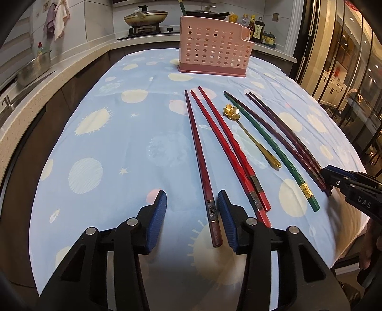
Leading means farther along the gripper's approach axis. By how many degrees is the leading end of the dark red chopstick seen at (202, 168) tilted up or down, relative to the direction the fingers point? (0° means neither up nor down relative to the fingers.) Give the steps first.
Ends: upper (185, 90); lower (218, 246)
Axis, lower to upper (right, down, forward): [-0.13, -0.77, 0.62]
Fingers: [-0.01, -0.26, 0.96]
Result: up by 36°
